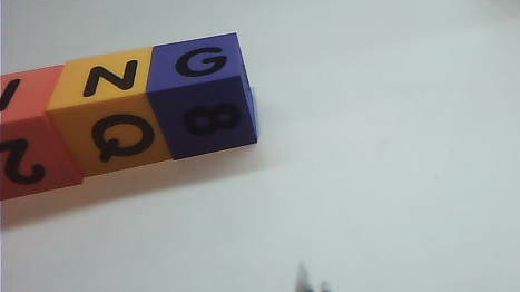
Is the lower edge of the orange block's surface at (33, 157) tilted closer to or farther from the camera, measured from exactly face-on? farther
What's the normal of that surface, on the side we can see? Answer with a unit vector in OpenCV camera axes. (0.06, 0.64, -0.76)
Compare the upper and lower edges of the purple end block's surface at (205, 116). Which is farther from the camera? lower
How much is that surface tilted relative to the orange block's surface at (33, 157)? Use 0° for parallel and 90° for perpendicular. 0°
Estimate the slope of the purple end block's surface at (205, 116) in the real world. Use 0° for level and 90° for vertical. 89°
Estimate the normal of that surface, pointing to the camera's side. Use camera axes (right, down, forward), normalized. (0.06, 0.64, -0.76)
